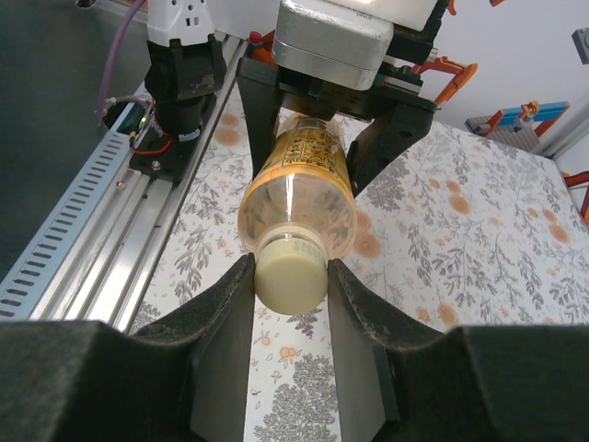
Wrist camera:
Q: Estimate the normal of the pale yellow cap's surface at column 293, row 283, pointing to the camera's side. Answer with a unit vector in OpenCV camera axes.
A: x=0.04, y=0.42, z=-0.91
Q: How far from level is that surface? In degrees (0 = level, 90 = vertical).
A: 62 degrees.
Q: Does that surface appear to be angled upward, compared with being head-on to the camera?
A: No.
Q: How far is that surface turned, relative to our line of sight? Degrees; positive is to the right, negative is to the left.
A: 3
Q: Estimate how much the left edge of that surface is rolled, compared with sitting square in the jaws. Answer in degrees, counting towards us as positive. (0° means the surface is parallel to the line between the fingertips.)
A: 3
